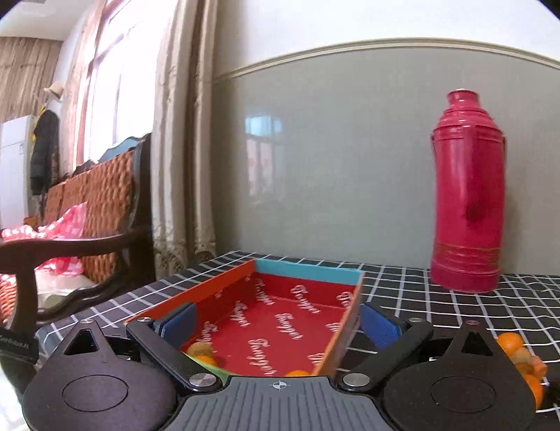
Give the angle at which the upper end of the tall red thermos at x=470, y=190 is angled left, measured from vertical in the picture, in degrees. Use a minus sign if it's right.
3
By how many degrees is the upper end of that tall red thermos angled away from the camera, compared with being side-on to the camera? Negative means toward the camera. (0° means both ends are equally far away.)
-1
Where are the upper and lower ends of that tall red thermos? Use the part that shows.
x=456, y=89 and x=464, y=292
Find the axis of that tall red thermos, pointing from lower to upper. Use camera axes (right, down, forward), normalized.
(-0.09, -0.99, -0.08)
